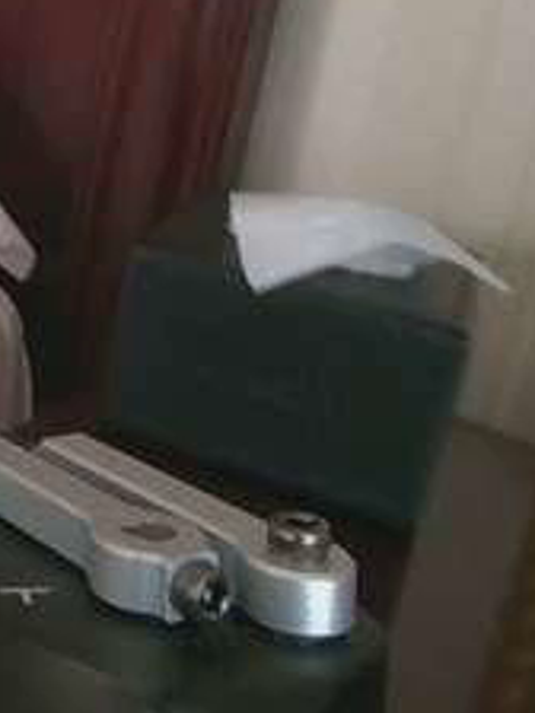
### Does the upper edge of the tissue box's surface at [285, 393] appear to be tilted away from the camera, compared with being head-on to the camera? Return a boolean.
False

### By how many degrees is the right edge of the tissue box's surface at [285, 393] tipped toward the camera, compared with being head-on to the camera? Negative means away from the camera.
5

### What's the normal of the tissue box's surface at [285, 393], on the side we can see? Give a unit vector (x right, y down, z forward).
[-0.08, 0.37, -0.93]

